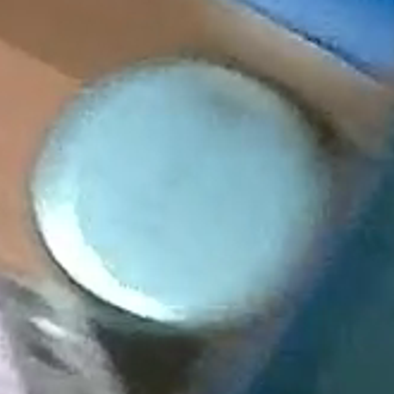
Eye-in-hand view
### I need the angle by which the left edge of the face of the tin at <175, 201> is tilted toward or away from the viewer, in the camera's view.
3 degrees away

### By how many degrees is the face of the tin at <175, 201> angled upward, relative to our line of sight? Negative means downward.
17

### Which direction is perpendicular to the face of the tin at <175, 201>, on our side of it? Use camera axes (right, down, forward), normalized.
(-0.03, -0.30, -0.95)

